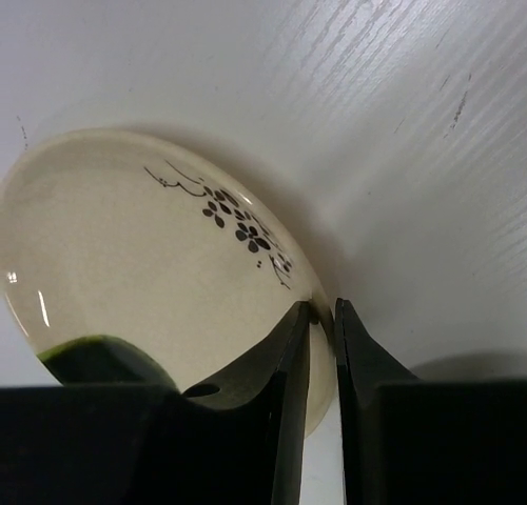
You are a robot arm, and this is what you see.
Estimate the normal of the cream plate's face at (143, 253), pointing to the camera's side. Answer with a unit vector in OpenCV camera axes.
(-0.39, 0.46, -0.80)
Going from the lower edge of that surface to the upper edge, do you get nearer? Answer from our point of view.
Yes
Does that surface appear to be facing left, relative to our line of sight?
Yes
